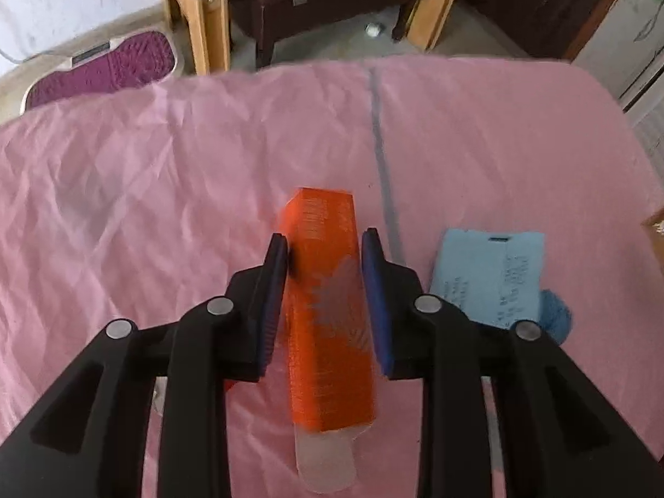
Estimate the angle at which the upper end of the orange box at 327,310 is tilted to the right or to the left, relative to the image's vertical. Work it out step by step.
Ends: upper 319,187; lower 335,430
Result: left by 4 degrees
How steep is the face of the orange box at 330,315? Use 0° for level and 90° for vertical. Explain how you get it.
Normal (right, down, forward): x=0.22, y=-0.30, z=-0.93
Up: x=0.19, y=-0.26, z=-0.95
Result: 3 degrees
